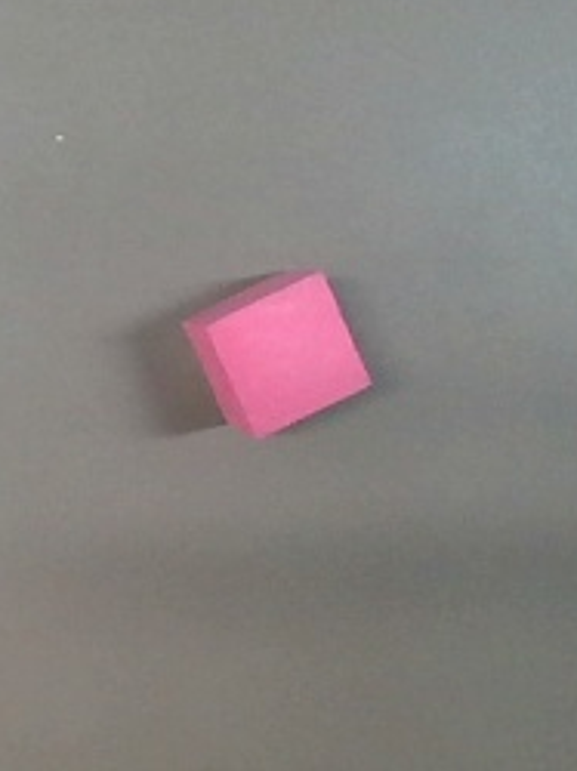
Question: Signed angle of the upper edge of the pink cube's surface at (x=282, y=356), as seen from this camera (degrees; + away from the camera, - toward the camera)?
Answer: -3

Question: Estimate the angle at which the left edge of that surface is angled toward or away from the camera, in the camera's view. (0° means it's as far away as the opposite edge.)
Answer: 11° toward

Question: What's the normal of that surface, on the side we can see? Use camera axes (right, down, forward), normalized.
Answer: x=0.20, y=0.08, z=-0.98

